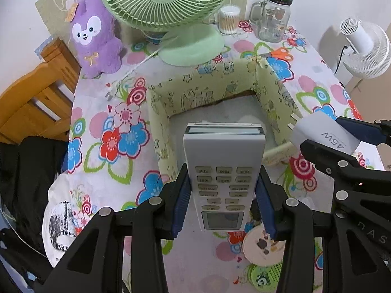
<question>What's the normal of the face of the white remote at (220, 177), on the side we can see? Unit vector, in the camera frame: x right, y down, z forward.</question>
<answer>(-0.14, 0.60, -0.79)</answer>
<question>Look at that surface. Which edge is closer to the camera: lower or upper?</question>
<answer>Upper.</answer>
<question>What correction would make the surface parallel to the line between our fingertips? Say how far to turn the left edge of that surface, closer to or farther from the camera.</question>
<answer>Turn it 1 degree closer to the camera.</answer>
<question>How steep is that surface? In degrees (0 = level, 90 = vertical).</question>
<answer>55 degrees.</answer>
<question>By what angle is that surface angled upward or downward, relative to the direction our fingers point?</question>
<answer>14 degrees down.</answer>
